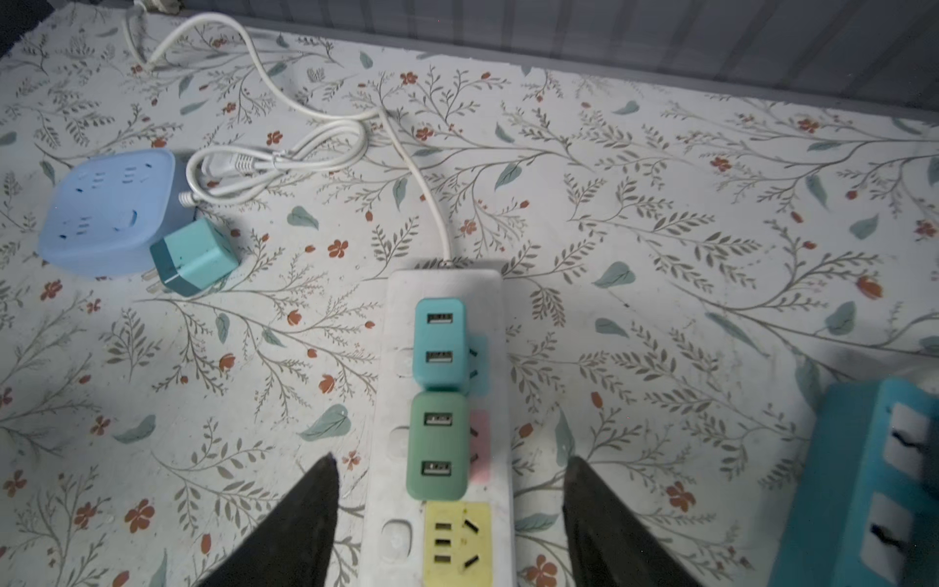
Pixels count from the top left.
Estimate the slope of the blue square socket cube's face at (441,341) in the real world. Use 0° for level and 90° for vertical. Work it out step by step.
Normal (right, down, forward): x=-0.02, y=-0.41, z=-0.91
Up: x=-0.01, y=-0.38, z=-0.92
Result: 2°.
